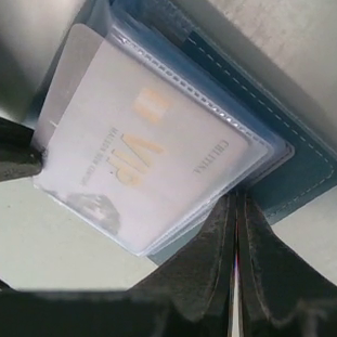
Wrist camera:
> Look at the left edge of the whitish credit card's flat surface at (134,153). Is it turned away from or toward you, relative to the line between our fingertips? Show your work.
Normal (right, down, forward): (-0.40, 0.67, -0.63)
Line between the fingertips: (0.99, 0.00, -0.15)
Result: Away
